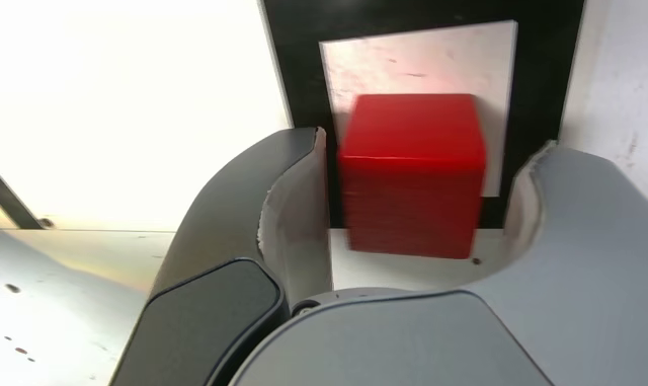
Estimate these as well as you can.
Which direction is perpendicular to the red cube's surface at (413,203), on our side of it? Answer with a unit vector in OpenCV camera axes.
x=-0.21, y=0.62, z=-0.76
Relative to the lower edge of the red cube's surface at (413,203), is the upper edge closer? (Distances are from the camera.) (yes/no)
Yes.
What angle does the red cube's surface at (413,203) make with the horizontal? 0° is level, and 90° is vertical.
3°.
